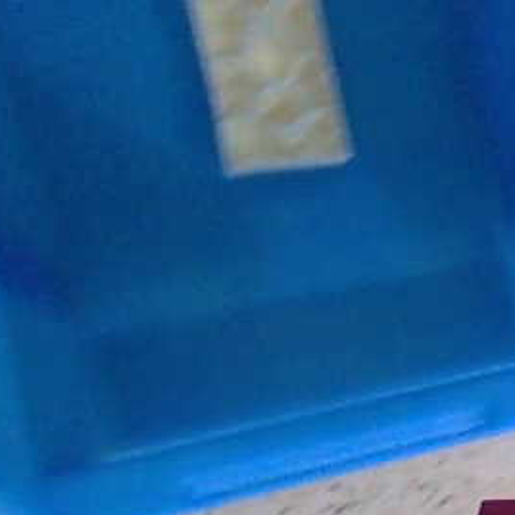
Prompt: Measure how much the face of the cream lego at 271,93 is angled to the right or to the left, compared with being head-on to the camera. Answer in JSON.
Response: {"direction": "left", "degrees": 11}

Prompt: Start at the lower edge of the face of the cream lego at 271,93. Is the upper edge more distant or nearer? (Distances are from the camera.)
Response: More distant.

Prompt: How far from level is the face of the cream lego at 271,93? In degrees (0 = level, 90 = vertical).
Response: 4°.

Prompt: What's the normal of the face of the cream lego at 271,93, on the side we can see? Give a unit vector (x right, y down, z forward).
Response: (-0.21, -0.24, -0.95)

